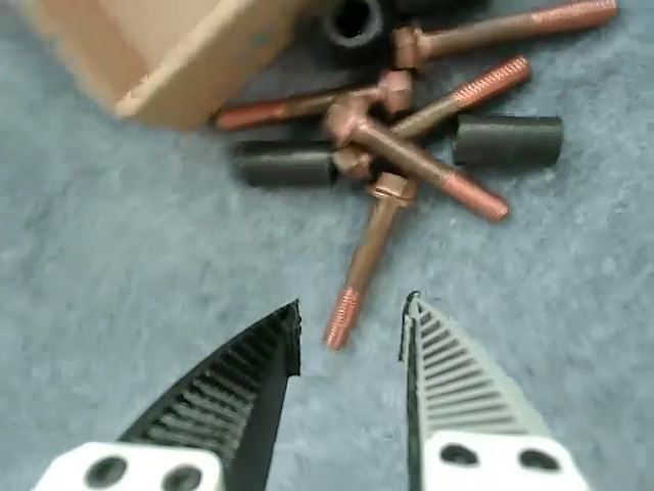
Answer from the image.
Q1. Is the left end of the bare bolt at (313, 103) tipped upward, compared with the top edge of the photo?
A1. no

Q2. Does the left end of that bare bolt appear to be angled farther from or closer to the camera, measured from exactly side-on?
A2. farther

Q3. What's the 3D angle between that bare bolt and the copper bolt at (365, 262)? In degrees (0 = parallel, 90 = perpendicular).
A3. 61°

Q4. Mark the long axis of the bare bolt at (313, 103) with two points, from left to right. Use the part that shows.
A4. (215, 122) and (412, 83)

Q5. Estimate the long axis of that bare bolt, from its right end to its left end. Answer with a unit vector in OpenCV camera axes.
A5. [-0.95, 0.09, 0.31]

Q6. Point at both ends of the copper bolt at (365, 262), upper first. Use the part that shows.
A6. (400, 176) and (330, 348)

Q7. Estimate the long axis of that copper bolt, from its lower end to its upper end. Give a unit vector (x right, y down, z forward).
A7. [0.33, -0.90, -0.29]

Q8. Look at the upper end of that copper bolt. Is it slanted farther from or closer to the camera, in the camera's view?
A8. closer

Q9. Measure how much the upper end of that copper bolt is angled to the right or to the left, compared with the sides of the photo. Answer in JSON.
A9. {"direction": "right", "degrees": 22}

